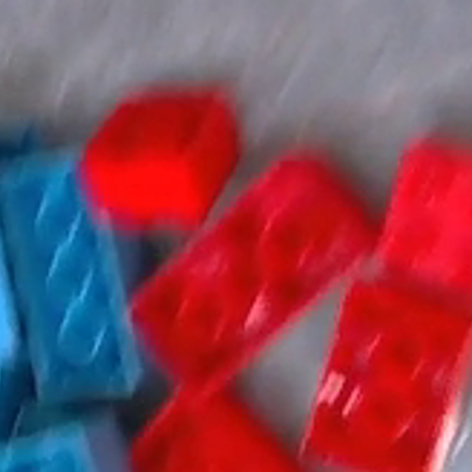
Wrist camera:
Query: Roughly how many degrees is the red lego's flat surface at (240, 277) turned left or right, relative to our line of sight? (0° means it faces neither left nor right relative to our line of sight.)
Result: 24° left
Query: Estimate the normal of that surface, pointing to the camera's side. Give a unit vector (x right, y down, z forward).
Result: [-0.40, 0.14, -0.91]
